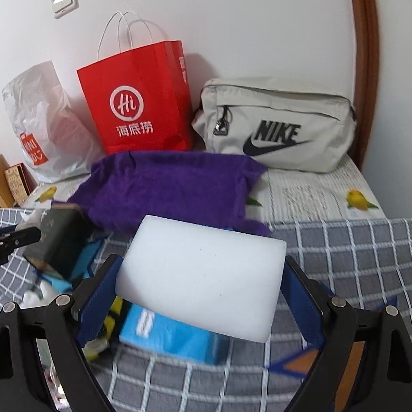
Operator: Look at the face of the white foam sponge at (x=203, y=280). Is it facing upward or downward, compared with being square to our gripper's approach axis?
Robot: upward
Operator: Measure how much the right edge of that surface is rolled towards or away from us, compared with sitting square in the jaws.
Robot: towards us by 9 degrees
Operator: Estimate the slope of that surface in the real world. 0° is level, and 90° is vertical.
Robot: 19 degrees
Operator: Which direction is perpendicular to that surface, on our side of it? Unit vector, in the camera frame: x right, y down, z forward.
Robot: [-0.13, -0.46, -0.88]
